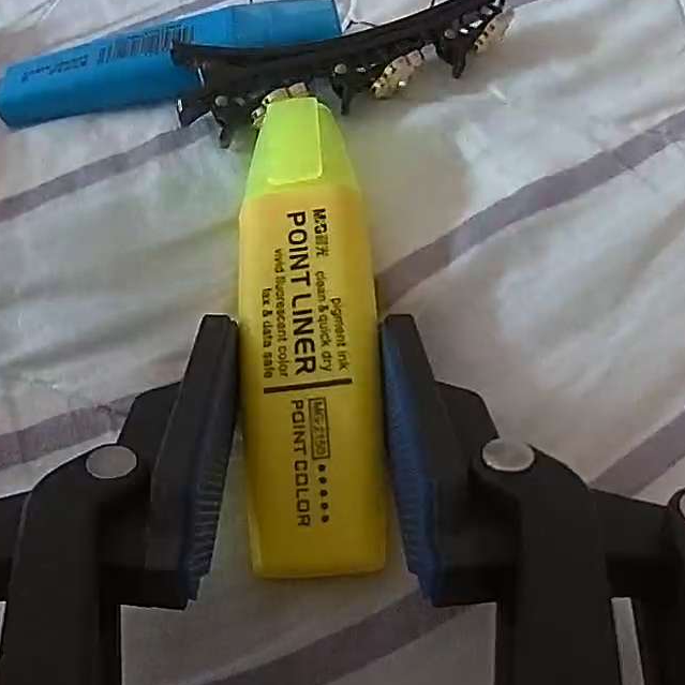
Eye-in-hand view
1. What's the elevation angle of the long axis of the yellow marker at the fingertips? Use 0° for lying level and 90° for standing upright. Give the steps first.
Ends: upper <292, 98>; lower <327, 575>
Axis, lower to upper (right, down, forward): x=-0.09, y=-0.92, z=0.37
Up: x=-0.07, y=-0.48, z=-0.87
Result: 7 deg
